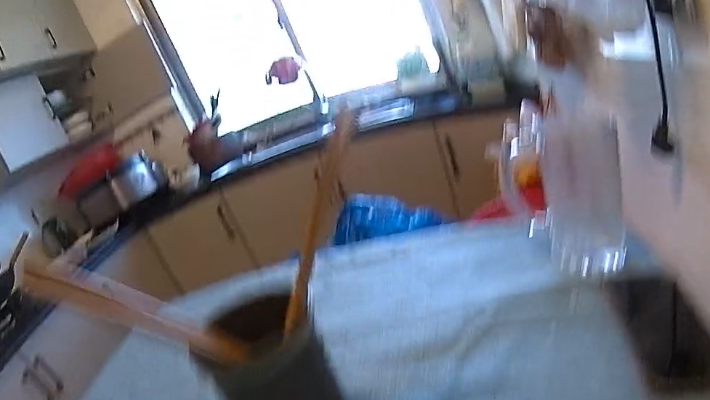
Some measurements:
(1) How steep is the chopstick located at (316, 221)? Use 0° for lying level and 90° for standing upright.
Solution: 56°
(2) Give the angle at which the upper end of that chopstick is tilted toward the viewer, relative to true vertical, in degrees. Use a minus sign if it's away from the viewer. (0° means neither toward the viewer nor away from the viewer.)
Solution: -10
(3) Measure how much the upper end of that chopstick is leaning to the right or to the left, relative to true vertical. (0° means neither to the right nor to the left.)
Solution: Right by 33°
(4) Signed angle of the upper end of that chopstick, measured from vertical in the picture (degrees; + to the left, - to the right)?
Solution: -14
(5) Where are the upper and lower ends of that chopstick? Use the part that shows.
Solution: (345, 109) and (291, 335)
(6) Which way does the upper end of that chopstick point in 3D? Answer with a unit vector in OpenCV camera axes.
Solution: x=0.24, y=-0.97, z=0.00
